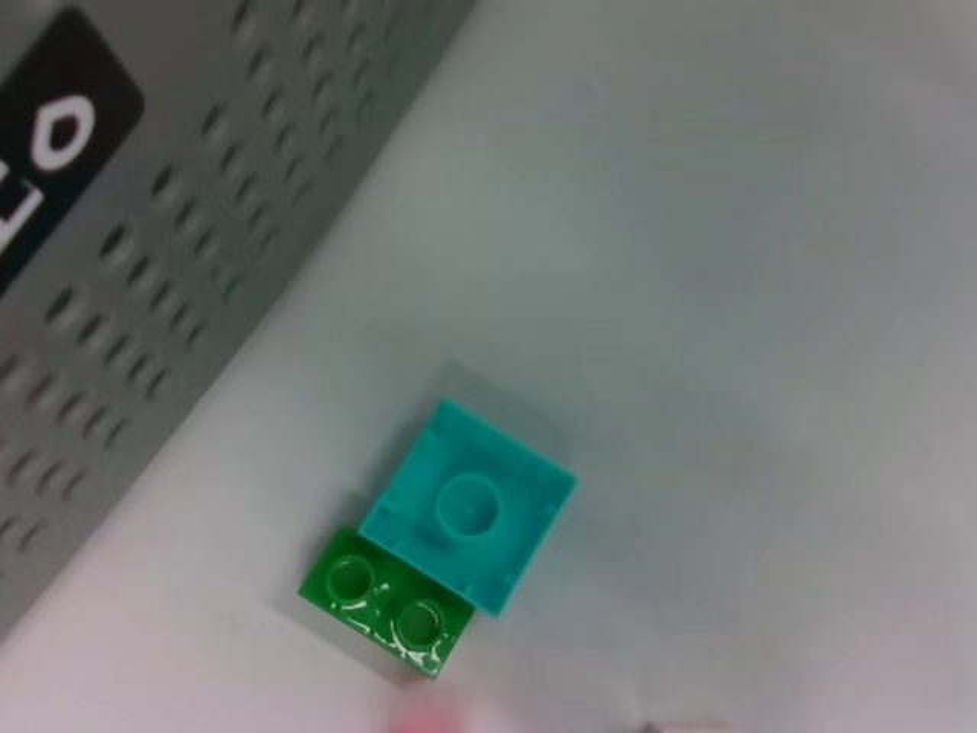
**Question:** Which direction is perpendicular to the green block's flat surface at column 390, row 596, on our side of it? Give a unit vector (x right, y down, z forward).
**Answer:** [0.09, -0.26, -0.96]

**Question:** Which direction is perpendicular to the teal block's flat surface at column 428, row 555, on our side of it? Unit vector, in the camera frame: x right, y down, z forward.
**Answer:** [0.18, -0.30, -0.94]

